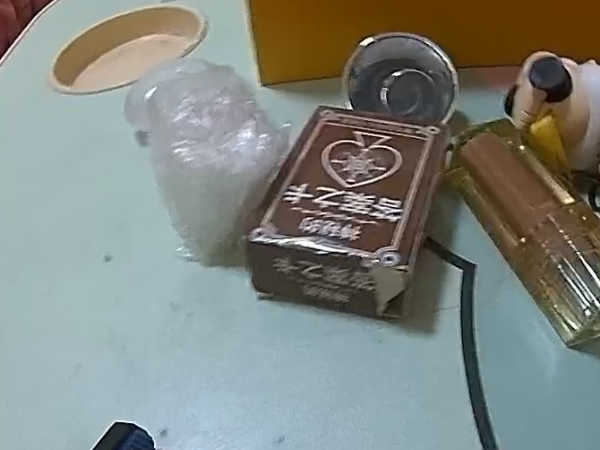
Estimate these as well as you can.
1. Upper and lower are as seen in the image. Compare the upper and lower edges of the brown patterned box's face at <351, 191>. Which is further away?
The upper edge.
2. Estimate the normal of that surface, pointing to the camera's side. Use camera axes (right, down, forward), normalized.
x=-0.11, y=-0.66, z=-0.74
